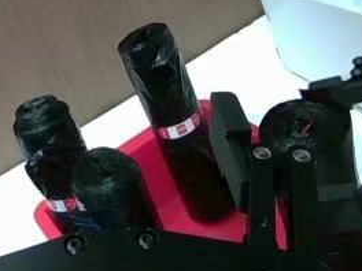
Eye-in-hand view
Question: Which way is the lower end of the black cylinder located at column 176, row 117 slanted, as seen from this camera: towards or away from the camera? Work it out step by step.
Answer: Ends: lower column 215, row 219; upper column 141, row 27
Axis, upper to lower (right, down, forward): x=0.30, y=0.81, z=0.51
Result: Away

